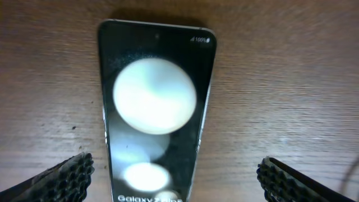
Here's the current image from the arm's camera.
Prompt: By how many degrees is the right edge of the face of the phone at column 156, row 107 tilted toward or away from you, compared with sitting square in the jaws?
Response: 0°

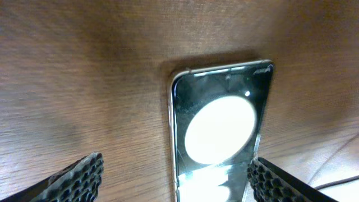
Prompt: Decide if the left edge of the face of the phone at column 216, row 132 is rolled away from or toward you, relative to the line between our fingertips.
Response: Toward

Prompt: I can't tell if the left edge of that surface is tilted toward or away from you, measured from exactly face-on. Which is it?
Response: Toward

